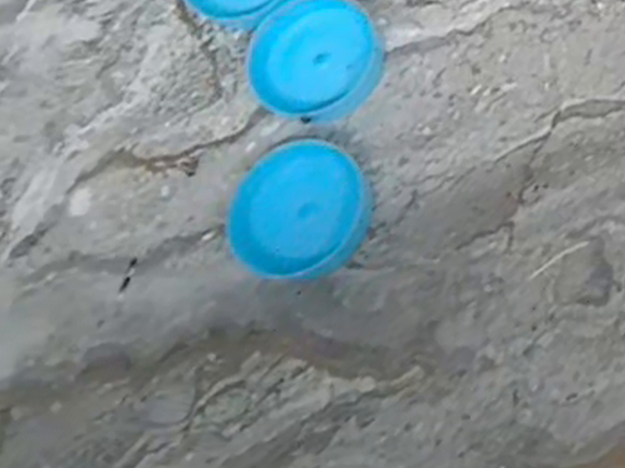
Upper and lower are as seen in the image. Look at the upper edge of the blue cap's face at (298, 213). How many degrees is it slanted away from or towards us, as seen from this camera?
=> Away from us by 10 degrees
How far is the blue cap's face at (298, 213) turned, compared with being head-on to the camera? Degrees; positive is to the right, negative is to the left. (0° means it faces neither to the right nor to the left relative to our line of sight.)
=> -22
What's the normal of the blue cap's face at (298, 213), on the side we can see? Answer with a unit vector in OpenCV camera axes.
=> [-0.37, -0.14, -0.92]
